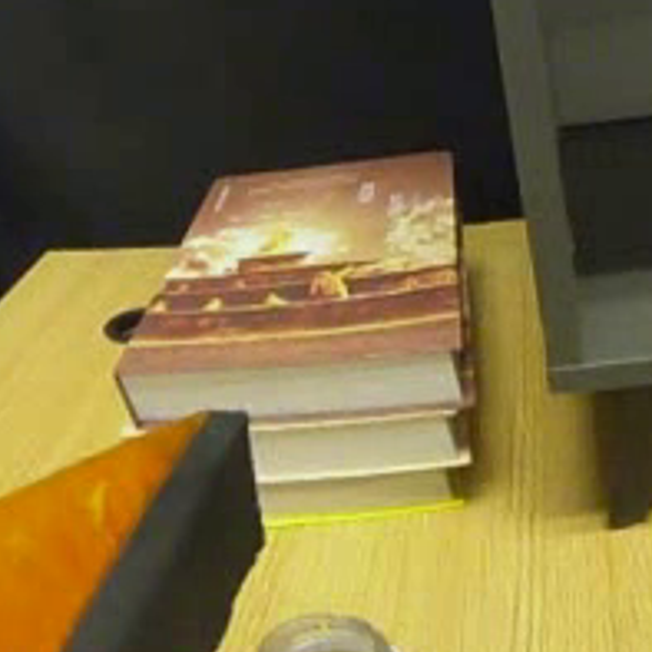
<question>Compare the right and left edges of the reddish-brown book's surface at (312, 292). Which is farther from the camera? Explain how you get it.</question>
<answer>Normal (right, down, forward): [-0.22, -0.81, -0.54]
Result: the left edge</answer>
